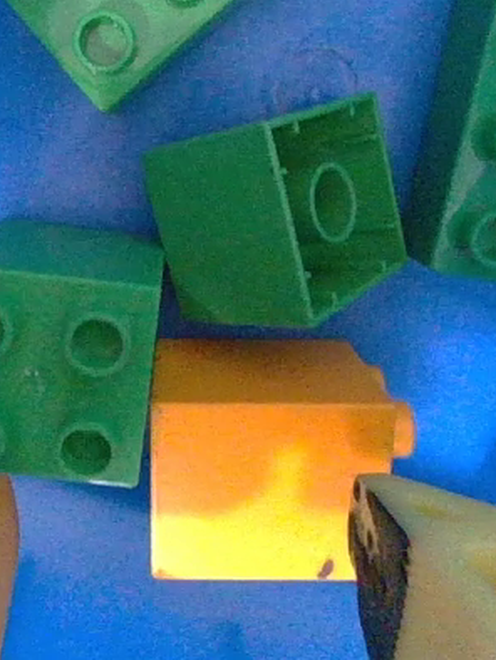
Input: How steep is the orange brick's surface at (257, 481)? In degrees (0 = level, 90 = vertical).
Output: 4 degrees
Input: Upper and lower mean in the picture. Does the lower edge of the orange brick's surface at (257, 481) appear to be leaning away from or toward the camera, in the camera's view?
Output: away
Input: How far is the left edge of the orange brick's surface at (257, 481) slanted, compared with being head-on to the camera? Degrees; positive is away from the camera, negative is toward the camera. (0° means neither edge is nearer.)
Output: -8
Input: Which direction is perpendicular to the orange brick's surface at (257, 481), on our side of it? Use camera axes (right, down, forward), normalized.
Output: [0.12, 0.25, -0.96]
